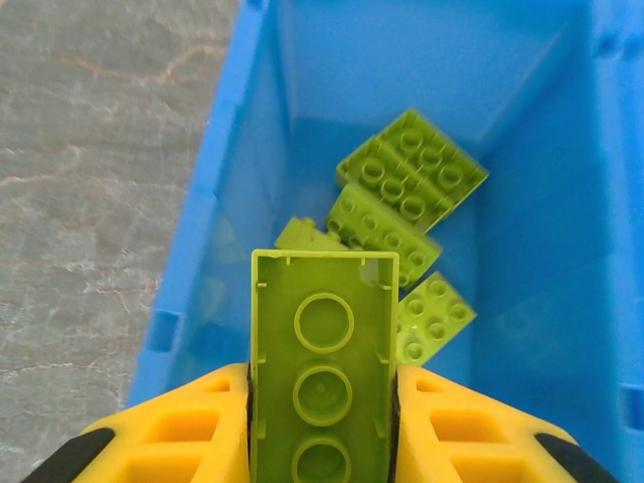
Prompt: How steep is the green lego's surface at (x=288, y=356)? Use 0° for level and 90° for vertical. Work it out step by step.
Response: Normal (right, down, forward): [0.05, -0.04, -1.00]
Up: [0.00, -0.31, -0.95]
Result: 16 degrees

